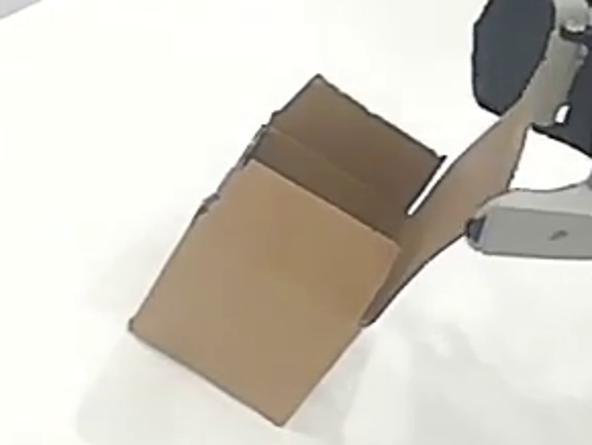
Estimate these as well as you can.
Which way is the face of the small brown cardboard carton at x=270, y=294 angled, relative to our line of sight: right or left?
Left
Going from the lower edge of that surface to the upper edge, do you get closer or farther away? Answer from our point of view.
Closer
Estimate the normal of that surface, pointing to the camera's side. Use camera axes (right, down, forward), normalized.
x=-0.29, y=0.50, z=-0.82
